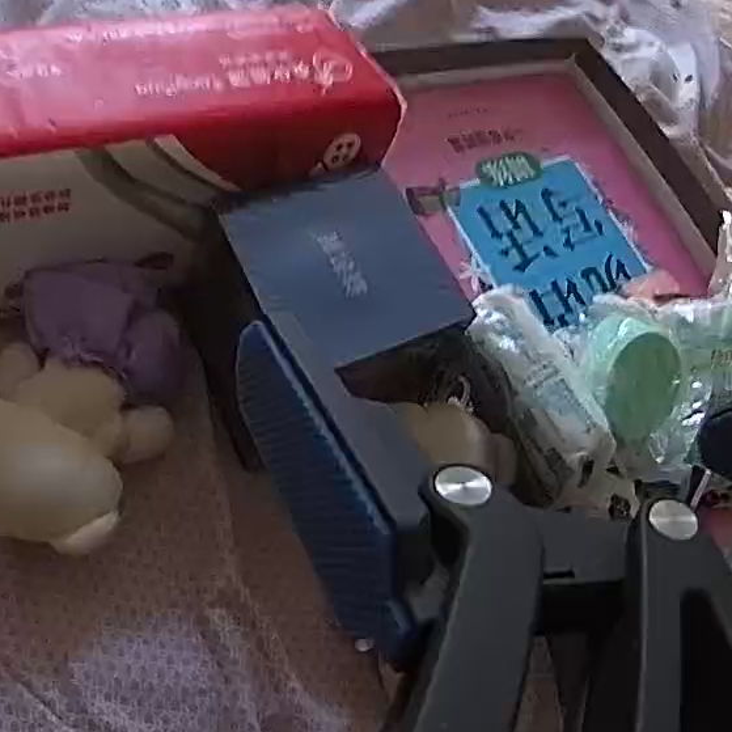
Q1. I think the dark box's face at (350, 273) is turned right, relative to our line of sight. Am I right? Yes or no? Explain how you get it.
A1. Normal (right, down, forward): (0.34, -0.47, -0.81)
Result: yes

